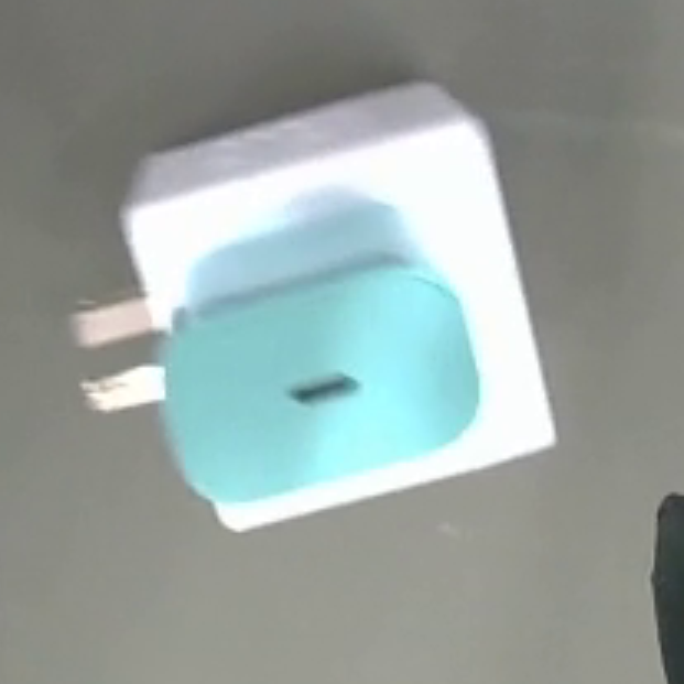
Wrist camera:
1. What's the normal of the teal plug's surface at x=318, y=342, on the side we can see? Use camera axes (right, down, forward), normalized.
[0.02, 0.28, -0.96]
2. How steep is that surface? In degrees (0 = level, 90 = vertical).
3°
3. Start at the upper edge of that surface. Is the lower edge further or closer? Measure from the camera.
further
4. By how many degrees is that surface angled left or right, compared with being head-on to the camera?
0°
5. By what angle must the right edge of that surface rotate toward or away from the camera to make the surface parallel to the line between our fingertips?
turn it 1° toward the camera
